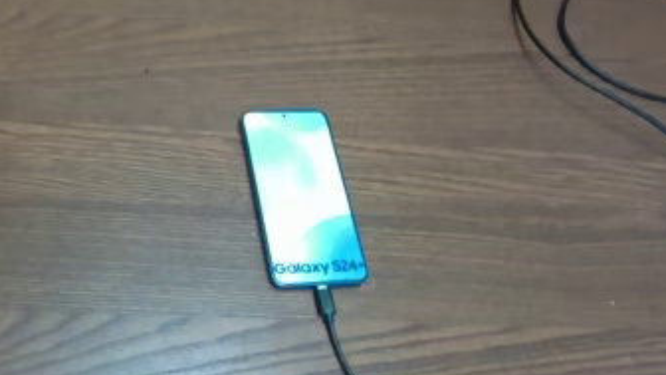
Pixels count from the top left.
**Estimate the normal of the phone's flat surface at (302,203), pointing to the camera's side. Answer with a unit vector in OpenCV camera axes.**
(0.34, -0.51, -0.79)

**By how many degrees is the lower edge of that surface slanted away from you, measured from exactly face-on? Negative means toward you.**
-31

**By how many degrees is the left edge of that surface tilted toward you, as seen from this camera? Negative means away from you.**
21

